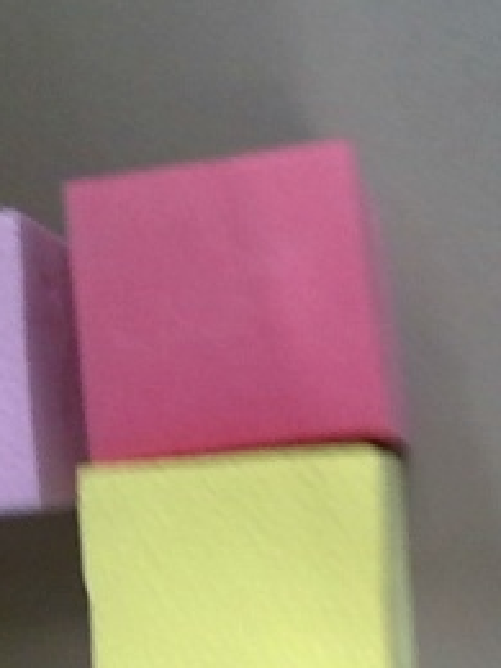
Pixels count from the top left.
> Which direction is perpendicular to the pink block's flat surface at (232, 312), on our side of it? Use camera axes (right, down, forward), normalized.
(-0.21, -0.16, -0.97)
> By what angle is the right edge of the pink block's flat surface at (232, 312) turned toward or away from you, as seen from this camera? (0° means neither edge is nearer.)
13 deg toward me
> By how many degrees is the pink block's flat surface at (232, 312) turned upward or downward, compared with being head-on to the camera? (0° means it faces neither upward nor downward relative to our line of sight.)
10 deg upward
